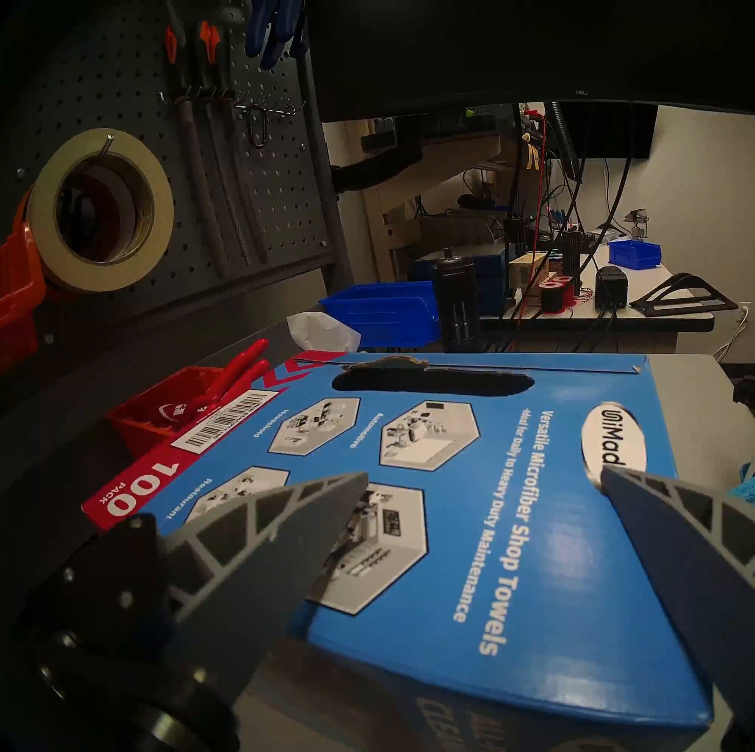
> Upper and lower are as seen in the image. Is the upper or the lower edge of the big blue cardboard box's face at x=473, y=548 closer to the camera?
lower
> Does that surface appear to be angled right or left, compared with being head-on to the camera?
left
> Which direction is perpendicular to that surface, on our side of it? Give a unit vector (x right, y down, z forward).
(-0.21, -0.90, -0.38)
